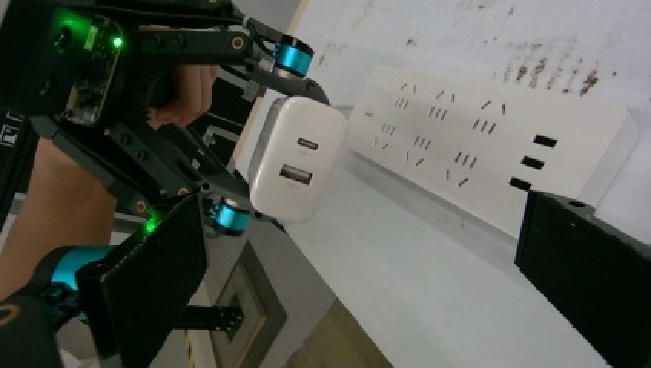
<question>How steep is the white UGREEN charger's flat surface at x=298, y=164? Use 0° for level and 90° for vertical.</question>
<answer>67°</answer>
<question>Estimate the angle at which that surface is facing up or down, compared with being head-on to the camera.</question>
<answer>9° down</answer>
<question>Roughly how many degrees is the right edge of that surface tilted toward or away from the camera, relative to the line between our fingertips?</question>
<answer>9° away from the camera</answer>
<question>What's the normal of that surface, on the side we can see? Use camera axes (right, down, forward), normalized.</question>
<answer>[0.16, 0.21, -0.96]</answer>
